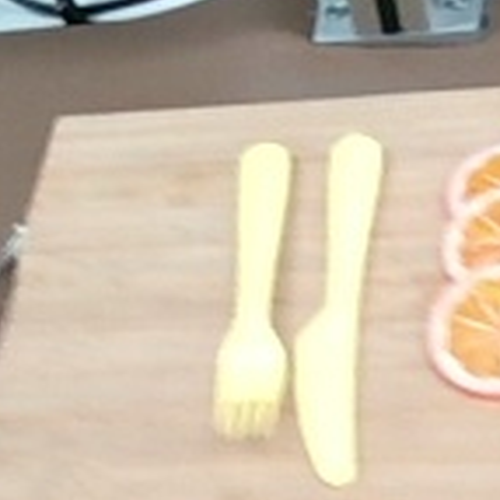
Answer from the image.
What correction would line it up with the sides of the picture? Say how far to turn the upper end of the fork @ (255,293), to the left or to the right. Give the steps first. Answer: Ends: upper (267,143); lower (243,439)
Result: turn it 4 degrees left
